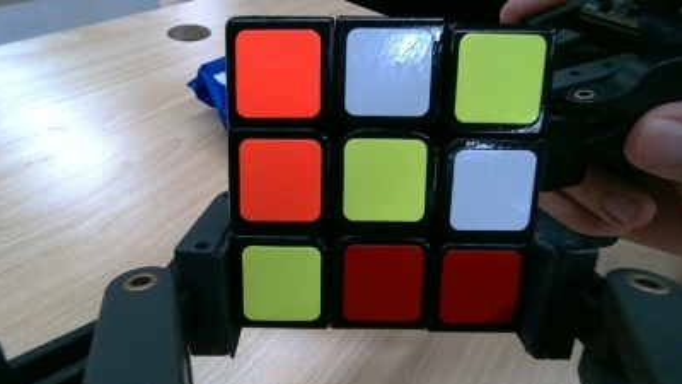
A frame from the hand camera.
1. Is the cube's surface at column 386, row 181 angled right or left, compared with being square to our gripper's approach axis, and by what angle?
2° left
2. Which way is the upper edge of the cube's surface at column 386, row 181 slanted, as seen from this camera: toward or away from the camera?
Toward the camera
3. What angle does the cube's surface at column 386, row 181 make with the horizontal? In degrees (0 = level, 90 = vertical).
58°
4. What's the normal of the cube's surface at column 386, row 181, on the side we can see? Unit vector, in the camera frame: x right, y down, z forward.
(0.00, 0.20, -0.98)
